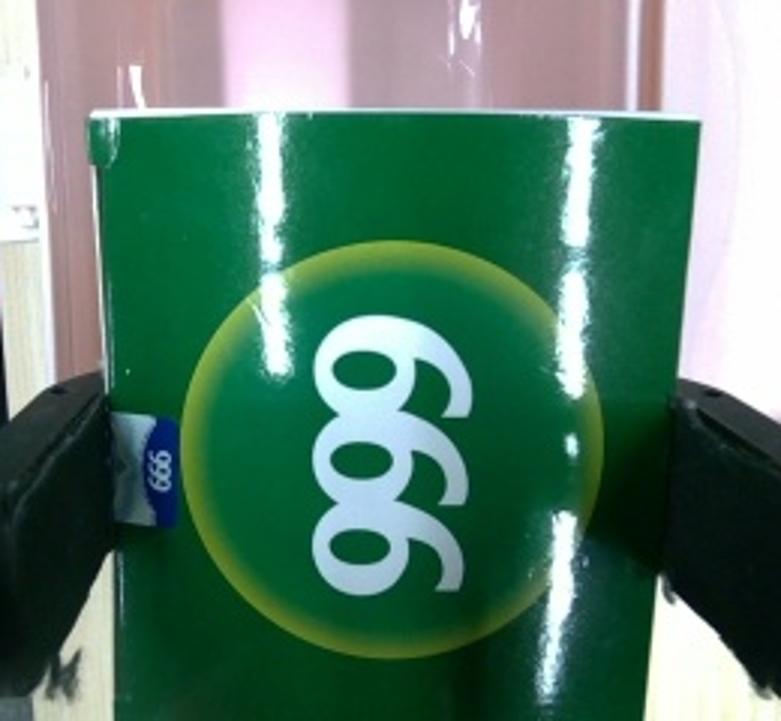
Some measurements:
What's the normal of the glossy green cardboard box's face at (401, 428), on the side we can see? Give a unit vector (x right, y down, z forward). [0.08, 0.16, -0.98]
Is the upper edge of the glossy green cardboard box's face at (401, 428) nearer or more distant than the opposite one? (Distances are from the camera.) nearer
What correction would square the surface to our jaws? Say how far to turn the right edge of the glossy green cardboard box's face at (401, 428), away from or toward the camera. turn it 2 deg away from the camera
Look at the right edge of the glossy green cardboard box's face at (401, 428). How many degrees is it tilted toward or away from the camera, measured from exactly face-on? 6 deg away
